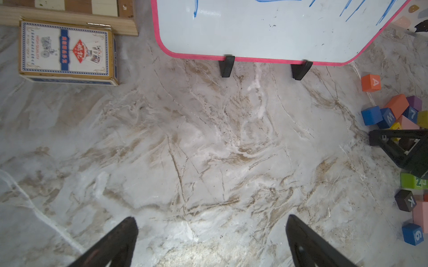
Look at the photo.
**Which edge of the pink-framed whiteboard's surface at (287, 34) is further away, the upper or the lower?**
Lower

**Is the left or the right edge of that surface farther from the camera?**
Right

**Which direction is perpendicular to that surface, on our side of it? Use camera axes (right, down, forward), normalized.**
x=0.22, y=0.81, z=-0.55

